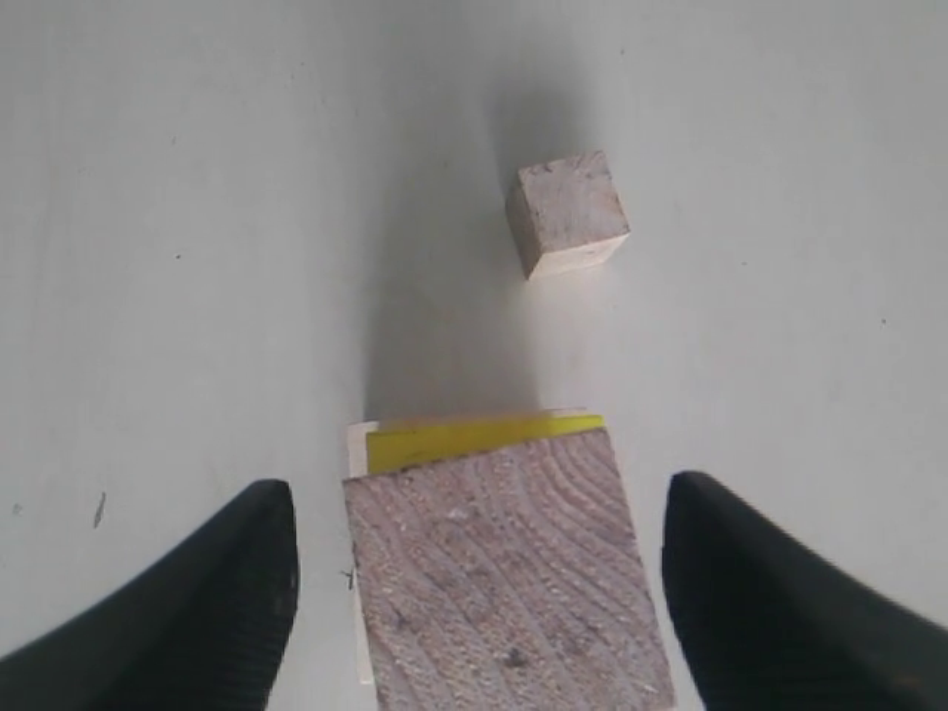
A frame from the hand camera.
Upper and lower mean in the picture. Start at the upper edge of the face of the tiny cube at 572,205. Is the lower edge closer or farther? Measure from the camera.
closer
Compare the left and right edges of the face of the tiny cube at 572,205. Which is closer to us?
the left edge
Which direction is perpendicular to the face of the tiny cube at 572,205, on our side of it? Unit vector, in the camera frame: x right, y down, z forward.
(0.08, -0.19, -0.98)
